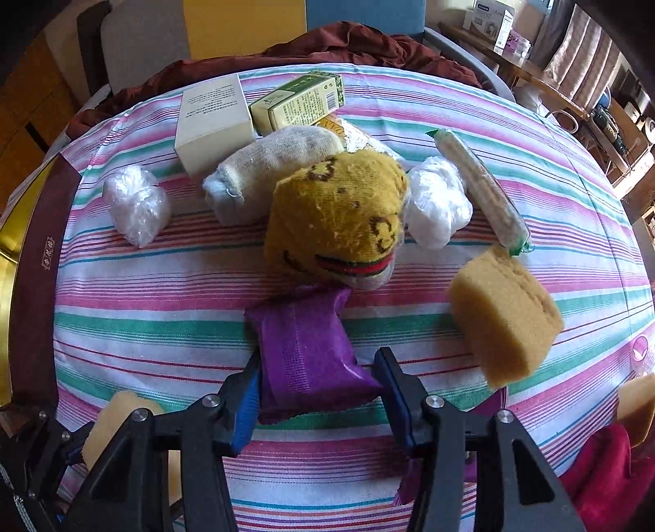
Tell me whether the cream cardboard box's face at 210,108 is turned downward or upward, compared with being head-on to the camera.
upward

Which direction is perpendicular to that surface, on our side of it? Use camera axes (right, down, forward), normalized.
(0.05, -0.40, -0.91)

